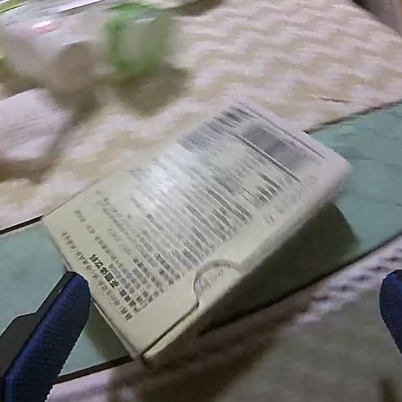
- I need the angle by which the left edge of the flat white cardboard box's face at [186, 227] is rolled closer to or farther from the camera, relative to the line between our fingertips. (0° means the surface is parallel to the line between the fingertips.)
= 2 degrees farther from the camera.
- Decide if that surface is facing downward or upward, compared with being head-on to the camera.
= Upward.
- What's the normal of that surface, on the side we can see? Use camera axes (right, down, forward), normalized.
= x=-0.08, y=-0.57, z=-0.82
